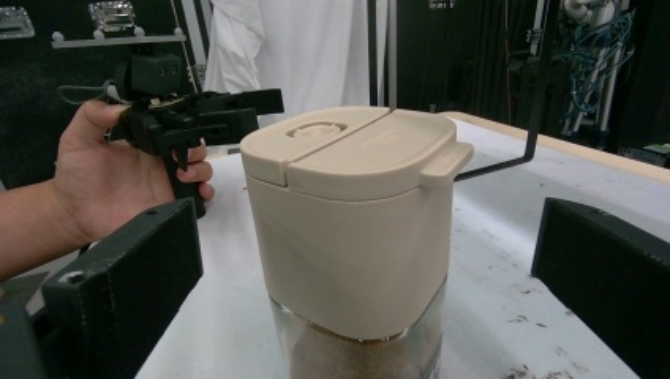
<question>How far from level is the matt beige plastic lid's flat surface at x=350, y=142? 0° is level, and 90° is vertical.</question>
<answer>1°</answer>
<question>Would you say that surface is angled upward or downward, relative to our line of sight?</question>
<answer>up</answer>
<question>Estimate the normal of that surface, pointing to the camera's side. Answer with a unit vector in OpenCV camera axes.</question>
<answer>x=-0.07, y=-0.89, z=-0.44</answer>
